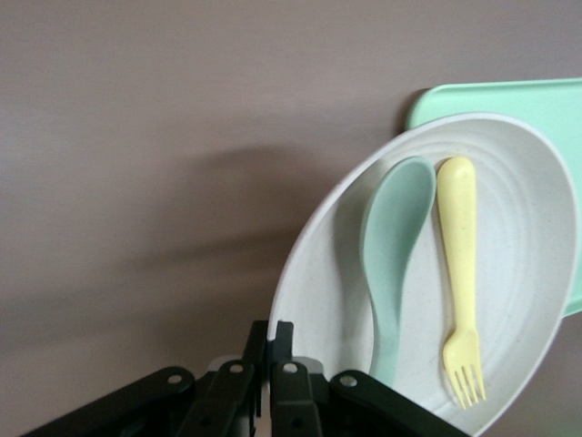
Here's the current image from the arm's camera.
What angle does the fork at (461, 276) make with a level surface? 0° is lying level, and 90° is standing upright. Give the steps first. Ends: upper (455, 157); lower (467, 408)
Axis, lower to upper (right, down, forward): [-0.20, -0.93, -0.31]
Up: [0.34, 0.19, -0.92]
Result: 2 degrees
